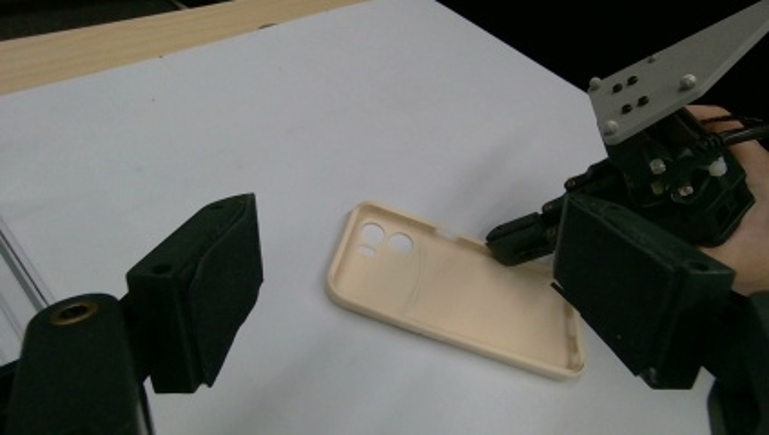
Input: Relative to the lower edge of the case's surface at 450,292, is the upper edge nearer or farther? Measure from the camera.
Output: Farther.
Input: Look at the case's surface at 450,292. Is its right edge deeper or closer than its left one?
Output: Deeper.
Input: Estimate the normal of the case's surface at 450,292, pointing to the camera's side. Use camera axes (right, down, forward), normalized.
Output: [0.25, -0.61, -0.75]
